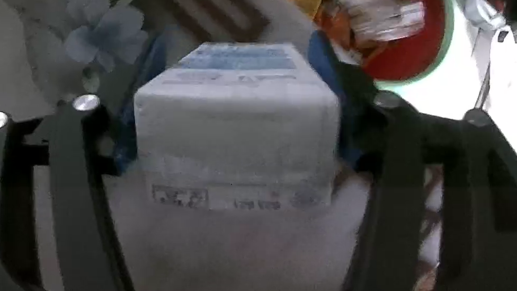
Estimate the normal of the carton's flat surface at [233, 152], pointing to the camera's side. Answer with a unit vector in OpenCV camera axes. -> x=0.03, y=0.47, z=-0.88
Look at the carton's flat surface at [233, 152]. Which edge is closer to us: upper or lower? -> The upper edge
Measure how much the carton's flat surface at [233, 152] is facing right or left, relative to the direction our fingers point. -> Left by 3°
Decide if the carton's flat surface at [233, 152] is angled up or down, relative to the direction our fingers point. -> Up
